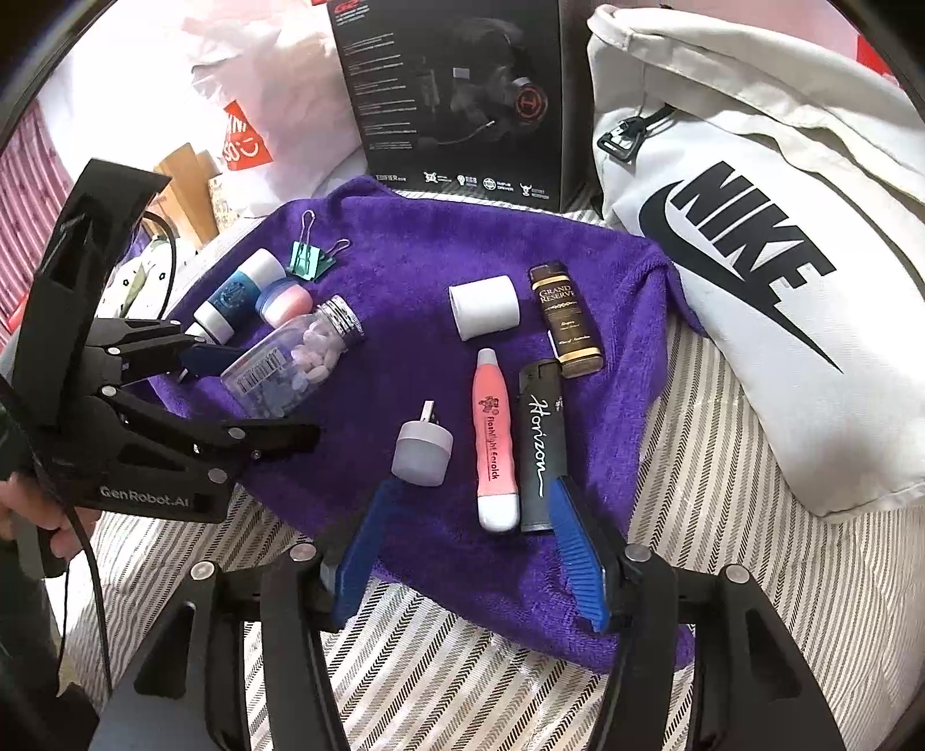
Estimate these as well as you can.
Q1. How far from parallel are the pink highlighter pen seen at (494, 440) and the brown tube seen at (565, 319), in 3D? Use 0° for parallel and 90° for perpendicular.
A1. 3 degrees

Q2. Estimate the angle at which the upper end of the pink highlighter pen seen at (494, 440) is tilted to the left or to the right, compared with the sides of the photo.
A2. left by 5 degrees

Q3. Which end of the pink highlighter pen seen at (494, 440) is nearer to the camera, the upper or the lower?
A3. lower

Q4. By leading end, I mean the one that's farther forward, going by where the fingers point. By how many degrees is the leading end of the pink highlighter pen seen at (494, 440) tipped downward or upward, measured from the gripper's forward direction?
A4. up by 42 degrees

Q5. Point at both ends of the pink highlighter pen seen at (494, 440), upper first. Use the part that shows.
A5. (485, 348) and (501, 532)

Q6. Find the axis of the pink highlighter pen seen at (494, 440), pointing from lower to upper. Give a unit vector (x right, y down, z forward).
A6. [-0.04, -0.81, 0.59]

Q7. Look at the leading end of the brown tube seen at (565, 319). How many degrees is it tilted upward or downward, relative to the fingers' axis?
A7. up by 43 degrees

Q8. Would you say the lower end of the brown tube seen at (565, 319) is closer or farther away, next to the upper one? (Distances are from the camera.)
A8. closer

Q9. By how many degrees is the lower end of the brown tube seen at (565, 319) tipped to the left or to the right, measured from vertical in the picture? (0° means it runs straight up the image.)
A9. right by 20 degrees

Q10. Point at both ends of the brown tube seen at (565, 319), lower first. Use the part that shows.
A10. (585, 375) and (544, 263)

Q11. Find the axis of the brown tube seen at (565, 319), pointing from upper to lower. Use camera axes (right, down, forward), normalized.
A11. [0.08, 0.81, -0.57]

